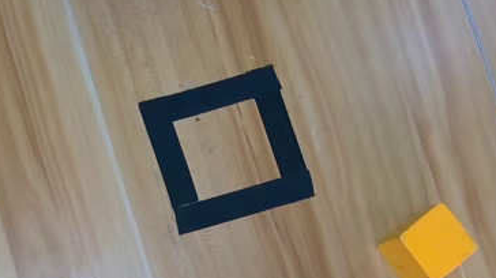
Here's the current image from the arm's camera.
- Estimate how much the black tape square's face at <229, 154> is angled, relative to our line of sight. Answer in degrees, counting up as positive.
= 18
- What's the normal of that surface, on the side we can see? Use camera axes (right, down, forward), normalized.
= [0.14, -0.34, -0.93]
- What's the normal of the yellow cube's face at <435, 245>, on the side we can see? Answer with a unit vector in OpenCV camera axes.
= [0.09, -0.37, -0.93]
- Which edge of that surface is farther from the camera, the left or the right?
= the right edge
